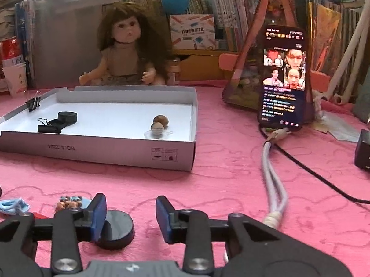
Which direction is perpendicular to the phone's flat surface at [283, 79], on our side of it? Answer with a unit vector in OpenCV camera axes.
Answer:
(-0.43, 0.08, -0.90)
